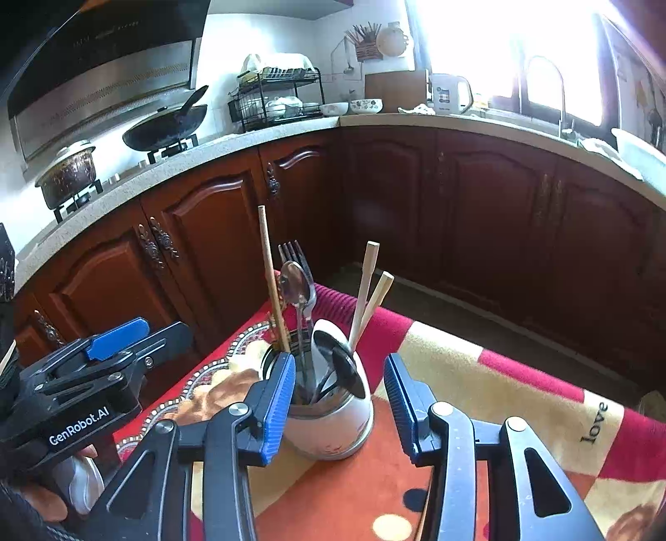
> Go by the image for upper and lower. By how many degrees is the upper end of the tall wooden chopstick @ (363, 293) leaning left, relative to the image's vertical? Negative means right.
-12
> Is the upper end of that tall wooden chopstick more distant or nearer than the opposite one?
Nearer.
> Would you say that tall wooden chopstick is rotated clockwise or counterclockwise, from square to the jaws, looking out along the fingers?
Clockwise.
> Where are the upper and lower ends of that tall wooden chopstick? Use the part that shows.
(373, 241) and (351, 344)
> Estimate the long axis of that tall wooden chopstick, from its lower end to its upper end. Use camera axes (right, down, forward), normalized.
x=0.17, y=-0.96, z=-0.22
